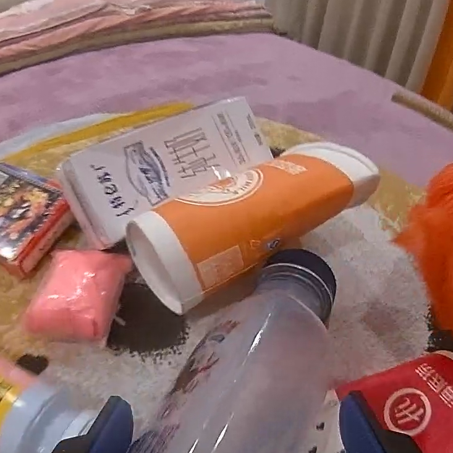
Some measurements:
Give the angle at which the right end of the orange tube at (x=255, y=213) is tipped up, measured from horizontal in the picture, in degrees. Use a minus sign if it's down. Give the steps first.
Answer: Ends: right (x=370, y=153); left (x=142, y=278)
Result: 29
